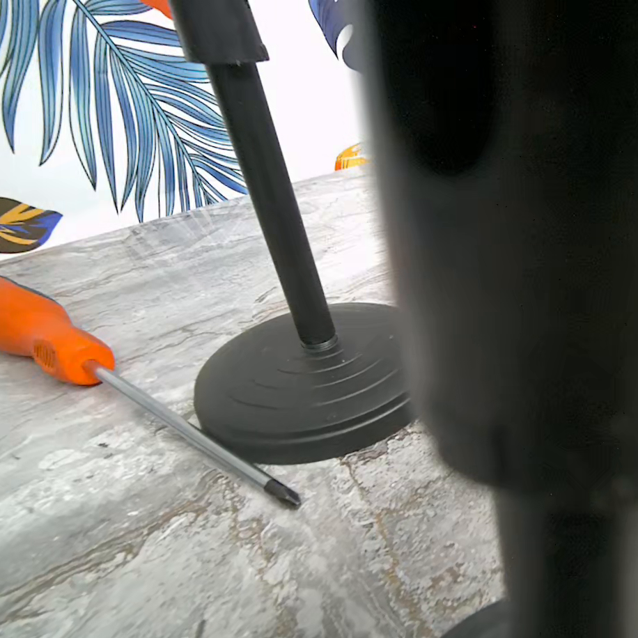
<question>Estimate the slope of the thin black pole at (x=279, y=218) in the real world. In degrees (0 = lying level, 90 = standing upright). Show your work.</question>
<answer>Ends: lower (x=320, y=345); upper (x=229, y=63)
Axis, upper to lower (right, down, forward): [0.23, 0.84, 0.50]
Up: [-0.23, -0.87, -0.44]
Result: 86 deg</answer>
